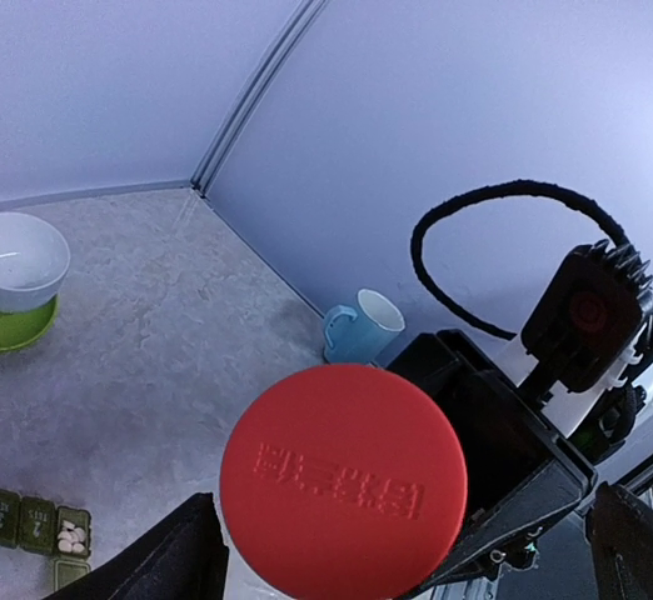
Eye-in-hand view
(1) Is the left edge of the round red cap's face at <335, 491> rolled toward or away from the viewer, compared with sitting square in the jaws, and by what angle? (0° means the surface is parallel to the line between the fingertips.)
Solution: away by 2 deg
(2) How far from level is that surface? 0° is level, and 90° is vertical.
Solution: 51 deg
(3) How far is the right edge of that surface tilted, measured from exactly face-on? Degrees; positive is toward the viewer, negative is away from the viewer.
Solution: 11
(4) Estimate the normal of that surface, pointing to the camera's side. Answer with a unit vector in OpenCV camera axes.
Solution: (-0.20, -0.47, -0.86)
